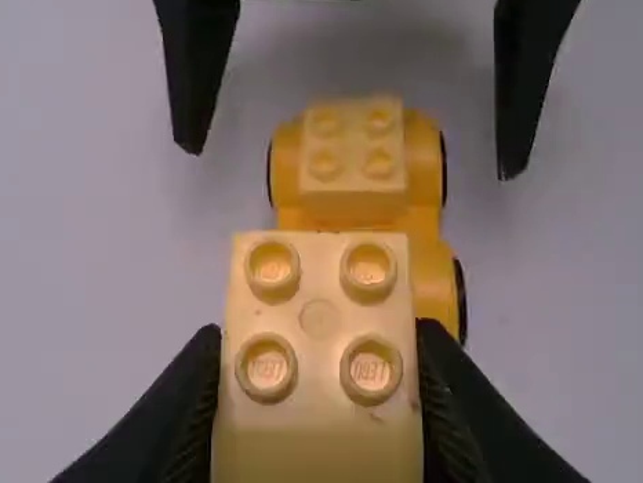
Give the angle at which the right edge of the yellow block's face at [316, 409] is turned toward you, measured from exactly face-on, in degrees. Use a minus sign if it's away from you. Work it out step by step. Normal (right, down, forward): x=-0.05, y=-0.35, z=-0.94
Result: 3
